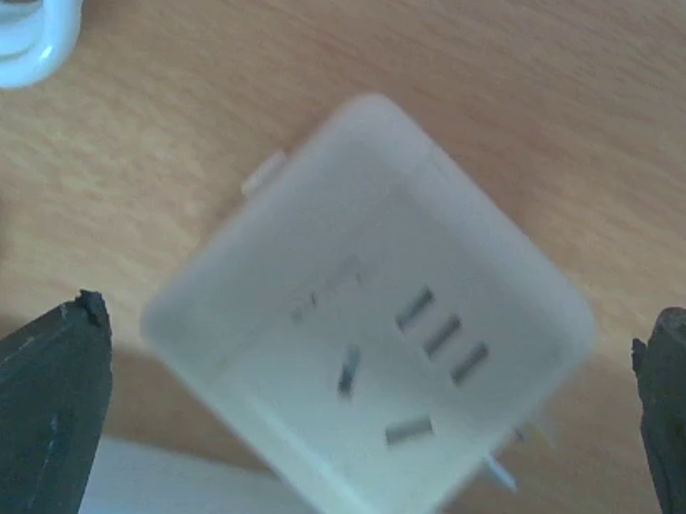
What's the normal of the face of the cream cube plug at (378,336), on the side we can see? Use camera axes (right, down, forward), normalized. x=0.05, y=0.23, z=-0.97
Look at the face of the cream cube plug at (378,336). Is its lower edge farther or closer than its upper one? farther
